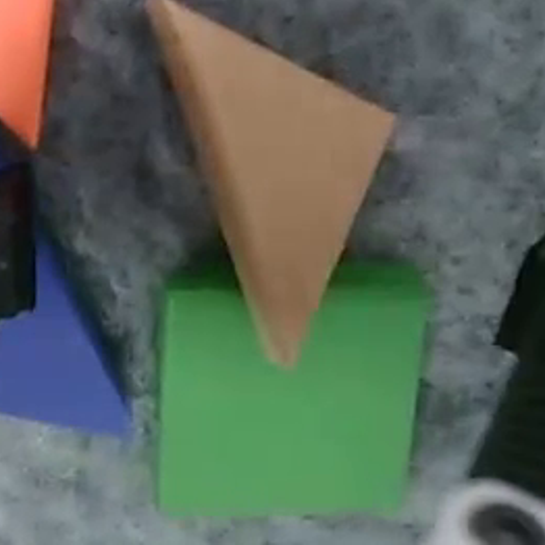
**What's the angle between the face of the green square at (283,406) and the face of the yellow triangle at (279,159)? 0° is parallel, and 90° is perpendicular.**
5°

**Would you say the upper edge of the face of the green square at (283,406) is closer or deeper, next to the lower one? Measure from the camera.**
closer

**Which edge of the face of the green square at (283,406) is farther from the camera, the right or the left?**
right

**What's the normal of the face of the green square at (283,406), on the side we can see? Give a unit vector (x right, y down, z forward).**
(0.17, 0.46, -0.87)

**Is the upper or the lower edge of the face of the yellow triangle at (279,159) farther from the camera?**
lower

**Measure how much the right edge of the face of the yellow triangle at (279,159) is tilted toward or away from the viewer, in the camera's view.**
away by 14°

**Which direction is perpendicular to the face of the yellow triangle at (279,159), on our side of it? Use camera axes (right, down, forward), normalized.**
(0.22, 0.39, -0.89)

